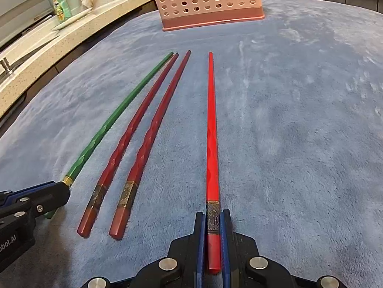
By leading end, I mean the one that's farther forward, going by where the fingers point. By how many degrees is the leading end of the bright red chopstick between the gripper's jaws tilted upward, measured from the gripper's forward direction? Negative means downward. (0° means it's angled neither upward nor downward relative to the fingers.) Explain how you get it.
Ends: upper (210, 52); lower (214, 274)
Axis, lower to upper (right, down, forward): x=0.05, y=-0.70, z=0.71
Fingers: x=0.09, y=-0.18, z=0.98
Result: 34
